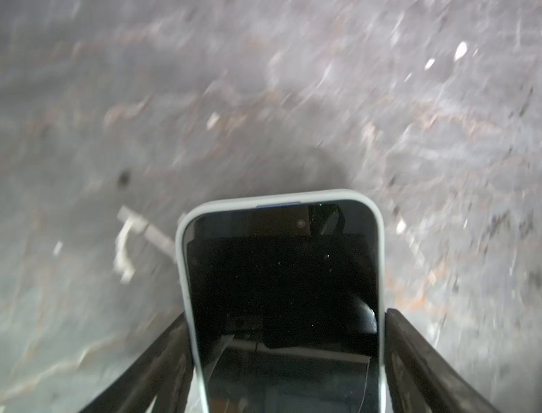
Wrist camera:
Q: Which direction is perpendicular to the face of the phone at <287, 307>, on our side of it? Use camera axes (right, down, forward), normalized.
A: (-0.03, 0.11, -0.99)
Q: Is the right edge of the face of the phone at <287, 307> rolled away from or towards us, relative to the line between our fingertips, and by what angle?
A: 2° away.
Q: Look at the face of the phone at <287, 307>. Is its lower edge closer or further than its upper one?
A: Further.
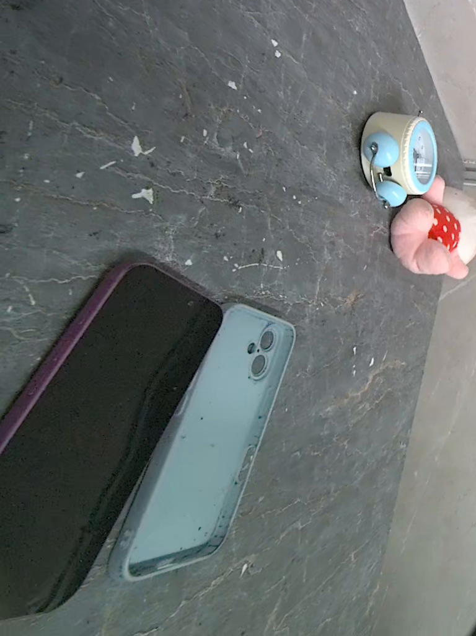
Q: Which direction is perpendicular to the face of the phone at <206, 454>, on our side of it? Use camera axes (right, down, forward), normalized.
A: (0.77, 0.13, -0.62)
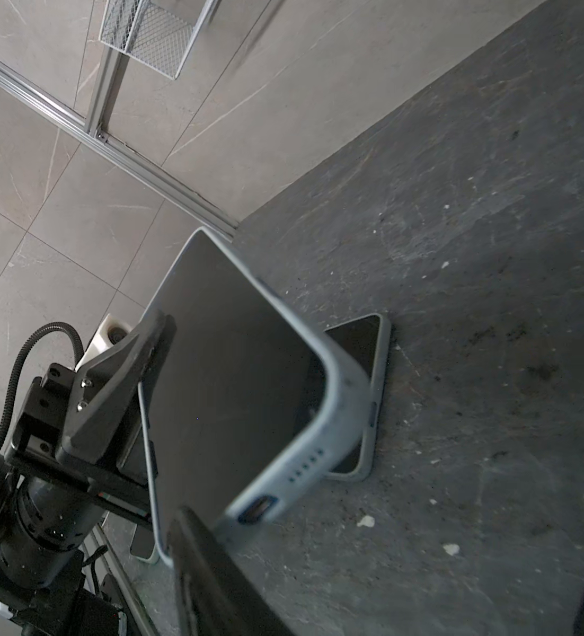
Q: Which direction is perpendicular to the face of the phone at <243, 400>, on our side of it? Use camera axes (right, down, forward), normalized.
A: (-0.74, -0.42, -0.53)
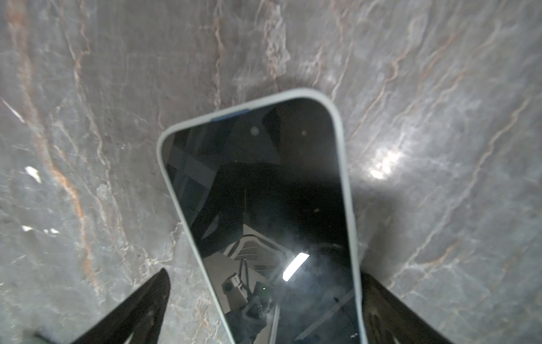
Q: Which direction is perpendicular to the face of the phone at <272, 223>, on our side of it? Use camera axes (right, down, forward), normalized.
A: (-0.19, 0.30, -0.93)
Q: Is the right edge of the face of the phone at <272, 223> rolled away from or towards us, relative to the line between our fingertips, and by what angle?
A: 14° towards.
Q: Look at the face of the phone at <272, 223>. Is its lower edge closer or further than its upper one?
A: Further.
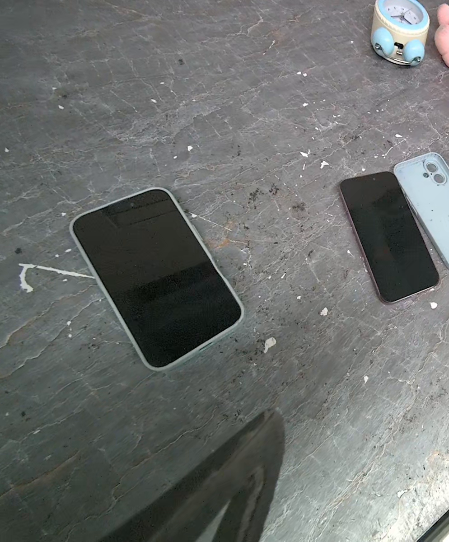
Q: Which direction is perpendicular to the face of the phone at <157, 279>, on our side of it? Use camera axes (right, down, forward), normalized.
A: (-0.25, -0.37, -0.89)
